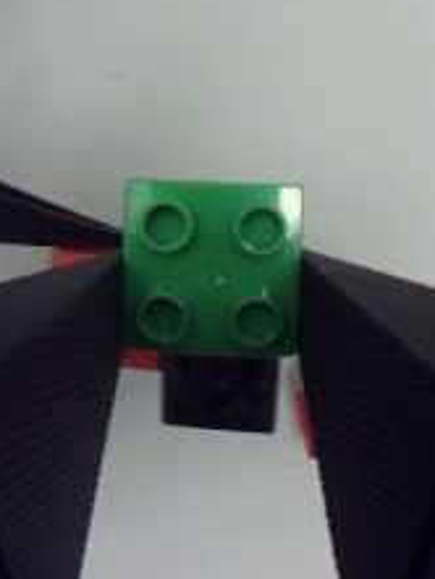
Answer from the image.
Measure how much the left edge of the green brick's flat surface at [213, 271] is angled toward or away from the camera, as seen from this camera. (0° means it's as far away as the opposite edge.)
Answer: 5° away from the camera
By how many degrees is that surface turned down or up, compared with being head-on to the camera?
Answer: 7° down
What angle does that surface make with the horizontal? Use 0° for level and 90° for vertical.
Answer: 29°
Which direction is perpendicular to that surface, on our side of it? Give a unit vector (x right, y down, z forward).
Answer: x=-0.08, y=0.16, z=-0.98
